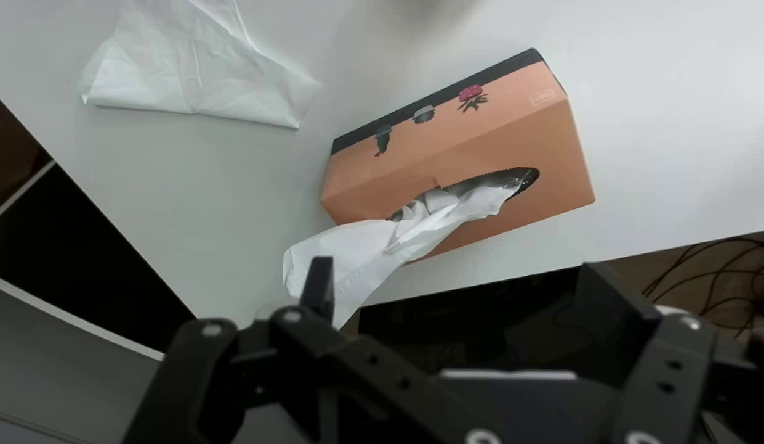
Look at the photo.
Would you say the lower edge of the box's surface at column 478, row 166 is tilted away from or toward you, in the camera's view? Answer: away
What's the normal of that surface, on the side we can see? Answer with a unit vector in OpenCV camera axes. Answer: (-0.06, 0.61, -0.79)
